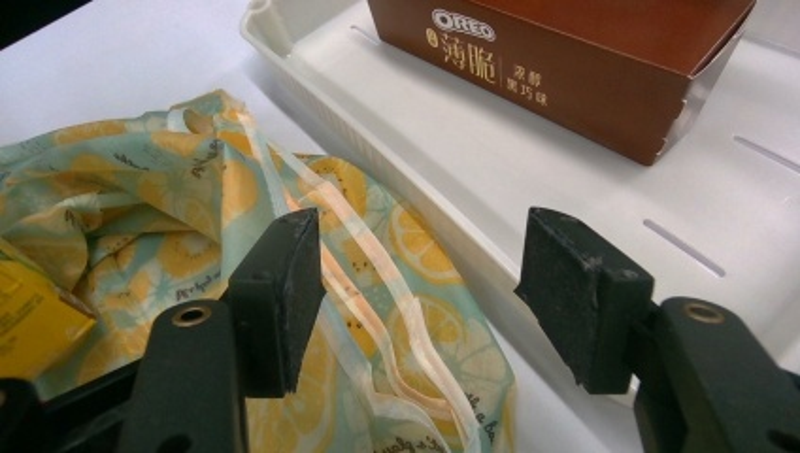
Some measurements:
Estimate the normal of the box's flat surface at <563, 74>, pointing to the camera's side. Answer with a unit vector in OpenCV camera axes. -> [-0.68, 0.70, -0.21]
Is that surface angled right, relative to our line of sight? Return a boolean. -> false
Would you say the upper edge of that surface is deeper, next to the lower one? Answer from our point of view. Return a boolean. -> false
